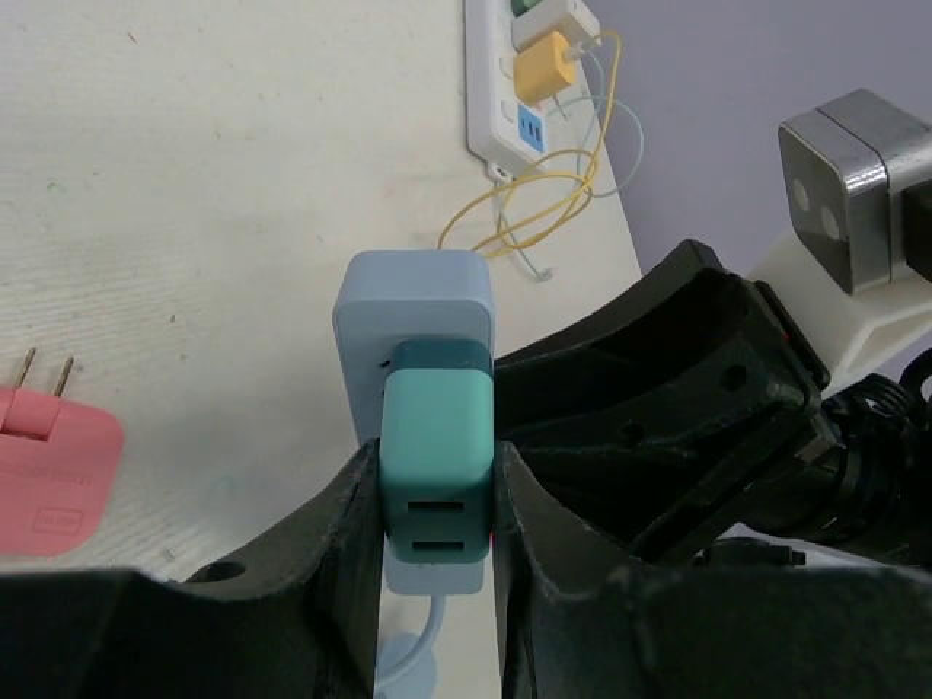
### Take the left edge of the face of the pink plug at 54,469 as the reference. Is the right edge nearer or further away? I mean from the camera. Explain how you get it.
Normal (right, down, forward): x=0.74, y=-0.17, z=-0.65
Result: Further away

